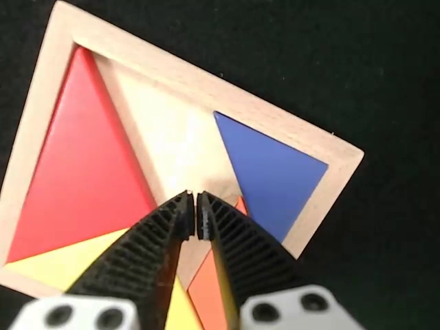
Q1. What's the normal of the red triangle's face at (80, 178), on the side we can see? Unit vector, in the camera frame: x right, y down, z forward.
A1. (0.02, 0.27, -0.96)

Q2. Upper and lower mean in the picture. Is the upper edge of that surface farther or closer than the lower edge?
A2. Closer

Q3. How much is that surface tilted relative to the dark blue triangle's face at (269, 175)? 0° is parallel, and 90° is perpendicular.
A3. 2 degrees

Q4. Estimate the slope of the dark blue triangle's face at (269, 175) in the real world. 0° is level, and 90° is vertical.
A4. 2 degrees

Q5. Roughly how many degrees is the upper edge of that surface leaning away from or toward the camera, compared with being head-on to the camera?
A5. 18 degrees toward the camera

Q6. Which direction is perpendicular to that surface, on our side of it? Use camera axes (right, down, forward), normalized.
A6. (-0.01, 0.28, -0.96)

